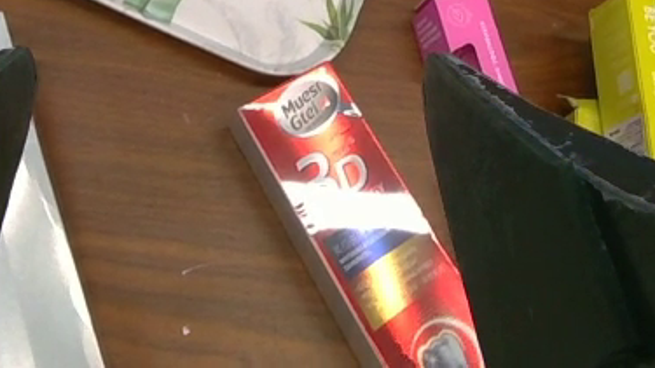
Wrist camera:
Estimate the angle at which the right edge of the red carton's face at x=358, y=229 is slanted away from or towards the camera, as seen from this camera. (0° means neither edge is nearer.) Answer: Away from the camera by 16 deg
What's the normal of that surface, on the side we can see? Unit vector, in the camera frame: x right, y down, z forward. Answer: [0.23, -0.14, -0.96]
